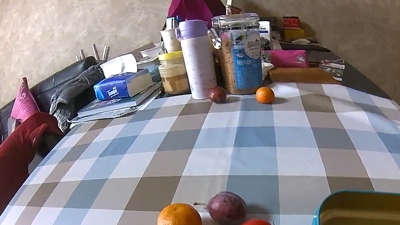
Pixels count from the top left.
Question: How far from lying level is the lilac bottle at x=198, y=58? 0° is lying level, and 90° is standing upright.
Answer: 88 deg

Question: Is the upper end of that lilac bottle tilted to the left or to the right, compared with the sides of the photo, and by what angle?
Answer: 13 deg to the left

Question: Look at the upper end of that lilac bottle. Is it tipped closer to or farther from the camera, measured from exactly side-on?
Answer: closer to the camera

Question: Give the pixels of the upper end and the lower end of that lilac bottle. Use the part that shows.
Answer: x=190, y=19 and x=207, y=98

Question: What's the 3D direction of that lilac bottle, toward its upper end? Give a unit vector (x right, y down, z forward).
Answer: [-0.21, -0.91, -0.37]

